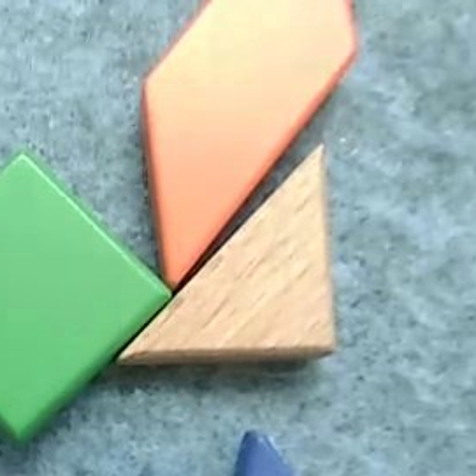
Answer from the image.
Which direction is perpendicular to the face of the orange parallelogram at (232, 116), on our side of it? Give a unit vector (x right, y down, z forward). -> (0.18, -0.28, -0.94)
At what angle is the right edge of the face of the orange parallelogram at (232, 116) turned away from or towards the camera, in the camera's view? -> Away from the camera by 10 degrees.
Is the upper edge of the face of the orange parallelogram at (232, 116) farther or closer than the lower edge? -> Farther.
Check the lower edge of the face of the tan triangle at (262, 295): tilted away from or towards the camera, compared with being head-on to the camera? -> Towards the camera.
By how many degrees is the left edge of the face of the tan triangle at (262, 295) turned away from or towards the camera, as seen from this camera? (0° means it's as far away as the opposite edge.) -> Towards the camera by 14 degrees.
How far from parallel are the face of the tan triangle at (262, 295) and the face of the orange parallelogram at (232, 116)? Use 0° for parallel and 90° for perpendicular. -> 3 degrees.
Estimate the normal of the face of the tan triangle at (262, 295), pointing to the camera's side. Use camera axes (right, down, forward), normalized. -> (0.21, -0.32, -0.92)
